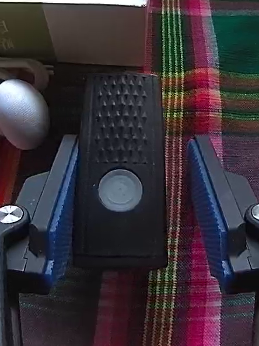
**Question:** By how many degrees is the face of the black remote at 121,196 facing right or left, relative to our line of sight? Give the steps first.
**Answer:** Normal (right, down, forward): x=-0.02, y=-0.26, z=-0.97
Result: 3 degrees left

